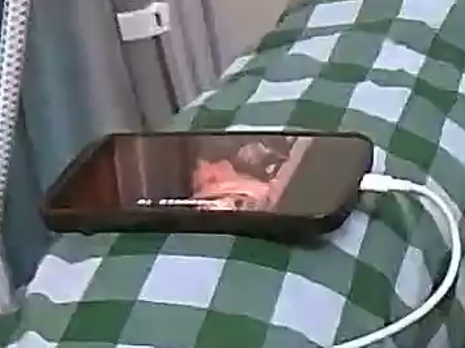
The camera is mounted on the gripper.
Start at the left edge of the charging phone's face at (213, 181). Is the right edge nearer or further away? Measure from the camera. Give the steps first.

Normal (right, down, forward): (-0.15, -0.85, -0.50)
Result: nearer

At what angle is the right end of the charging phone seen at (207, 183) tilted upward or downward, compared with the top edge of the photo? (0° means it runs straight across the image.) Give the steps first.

Ends: right (370, 190); left (46, 182)
Result: 2 degrees down

